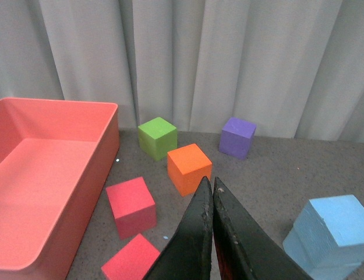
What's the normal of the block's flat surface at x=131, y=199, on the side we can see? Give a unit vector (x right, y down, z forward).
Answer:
[0.03, -0.80, -0.60]
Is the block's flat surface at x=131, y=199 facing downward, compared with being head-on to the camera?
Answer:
nope
